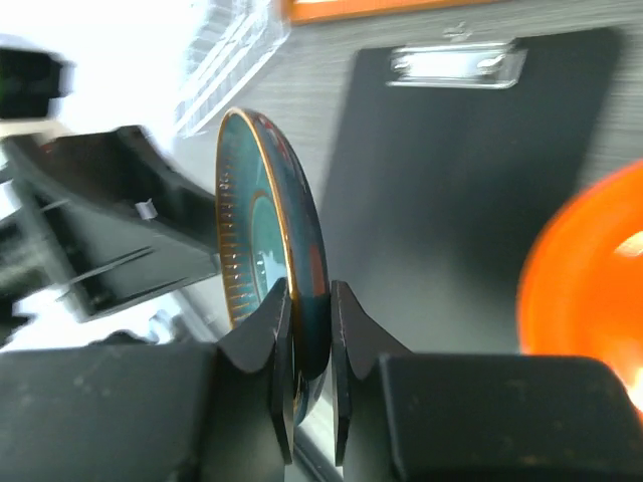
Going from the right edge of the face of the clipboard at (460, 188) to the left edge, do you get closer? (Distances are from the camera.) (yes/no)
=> No
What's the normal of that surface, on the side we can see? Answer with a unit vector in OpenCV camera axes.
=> [-0.78, -0.03, -0.62]
